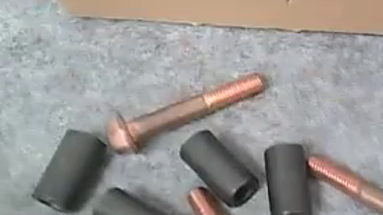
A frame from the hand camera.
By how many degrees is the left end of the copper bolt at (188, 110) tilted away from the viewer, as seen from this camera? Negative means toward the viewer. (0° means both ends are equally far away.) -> -5
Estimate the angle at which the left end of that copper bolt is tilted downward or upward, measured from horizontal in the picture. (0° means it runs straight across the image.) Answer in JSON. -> {"direction": "down", "degrees": 23}
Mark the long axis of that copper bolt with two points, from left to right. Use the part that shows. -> (108, 143) and (263, 79)
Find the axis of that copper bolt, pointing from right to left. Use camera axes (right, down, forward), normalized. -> x=-0.91, y=0.40, z=-0.10
